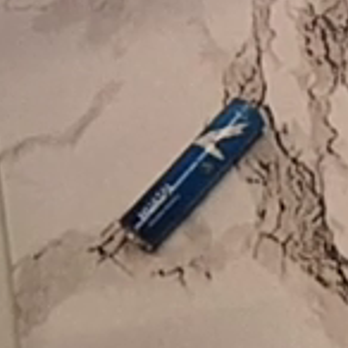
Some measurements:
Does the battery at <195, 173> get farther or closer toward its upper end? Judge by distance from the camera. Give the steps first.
Ends: upper <256, 106>; lower <133, 240>
Axis, lower to upper (right, down, forward): x=0.67, y=-0.71, z=0.22
Result: farther

